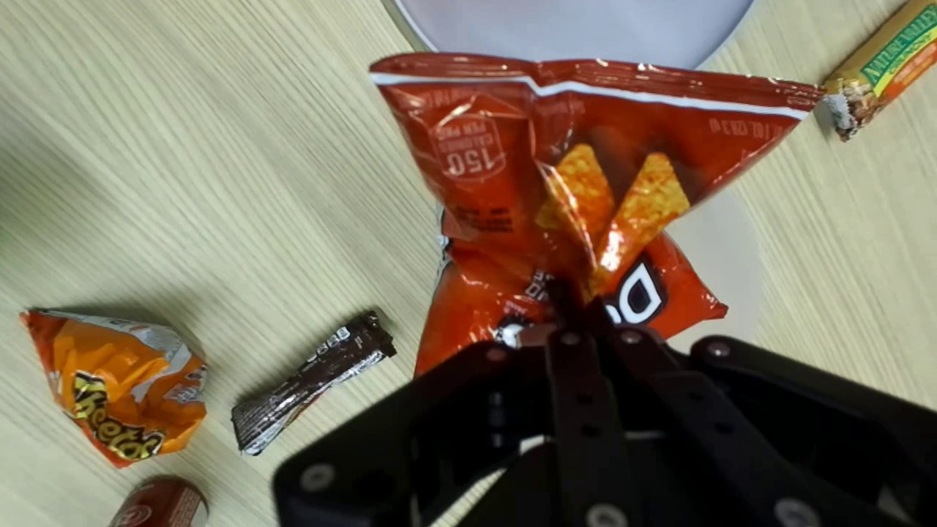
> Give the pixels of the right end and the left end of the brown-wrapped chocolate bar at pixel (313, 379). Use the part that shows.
(384, 324) and (233, 442)
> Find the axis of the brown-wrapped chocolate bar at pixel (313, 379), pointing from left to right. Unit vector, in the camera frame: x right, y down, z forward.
[0.78, -0.62, 0.09]
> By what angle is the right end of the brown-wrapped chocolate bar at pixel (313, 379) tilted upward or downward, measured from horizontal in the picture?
up by 38°
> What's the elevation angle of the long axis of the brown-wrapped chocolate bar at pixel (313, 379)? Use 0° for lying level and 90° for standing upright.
8°
